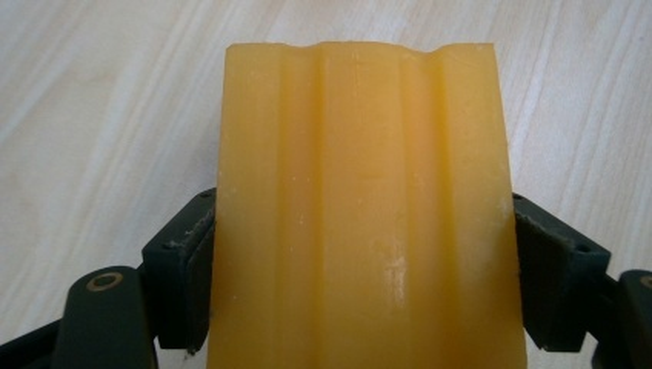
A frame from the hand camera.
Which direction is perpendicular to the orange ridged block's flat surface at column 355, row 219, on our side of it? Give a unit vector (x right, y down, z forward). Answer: (-0.02, -0.17, -0.99)
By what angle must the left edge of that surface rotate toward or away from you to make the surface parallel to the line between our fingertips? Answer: turn it 1° toward me
